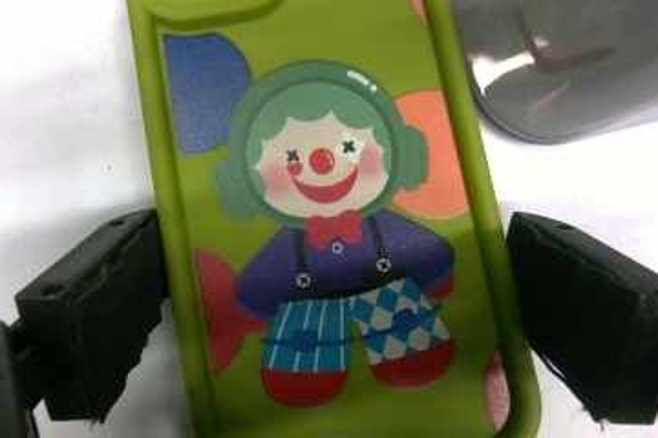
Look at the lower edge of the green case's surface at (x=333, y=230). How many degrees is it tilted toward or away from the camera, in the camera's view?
3 degrees toward
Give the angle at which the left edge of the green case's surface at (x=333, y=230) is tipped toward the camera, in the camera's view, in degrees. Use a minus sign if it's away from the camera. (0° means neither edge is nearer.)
5
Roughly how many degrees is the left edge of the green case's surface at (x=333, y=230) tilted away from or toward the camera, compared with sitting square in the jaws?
0 degrees
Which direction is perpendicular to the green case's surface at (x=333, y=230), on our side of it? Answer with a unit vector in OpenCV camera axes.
[0.08, -0.09, -0.99]
